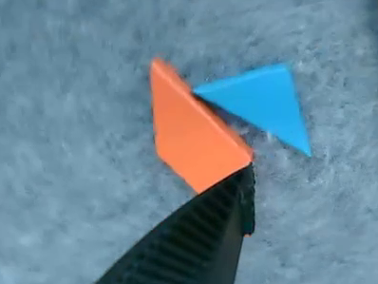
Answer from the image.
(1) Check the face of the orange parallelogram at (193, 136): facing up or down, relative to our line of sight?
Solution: Down.
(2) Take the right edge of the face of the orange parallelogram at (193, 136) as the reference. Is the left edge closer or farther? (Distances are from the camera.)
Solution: Farther.
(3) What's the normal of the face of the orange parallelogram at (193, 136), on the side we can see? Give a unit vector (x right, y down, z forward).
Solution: x=-0.18, y=0.31, z=-0.93
